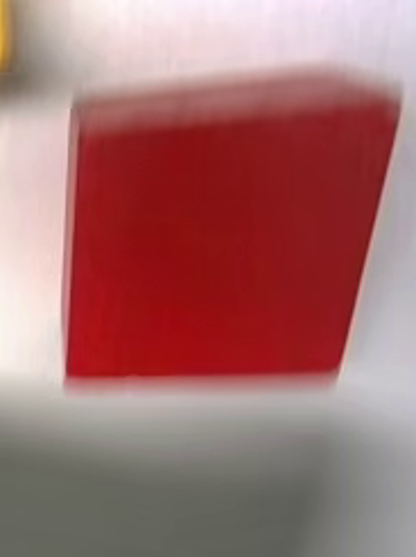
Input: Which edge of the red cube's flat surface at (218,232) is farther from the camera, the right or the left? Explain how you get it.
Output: Normal (right, down, forward): (0.14, 0.27, -0.95)
Result: The right edge
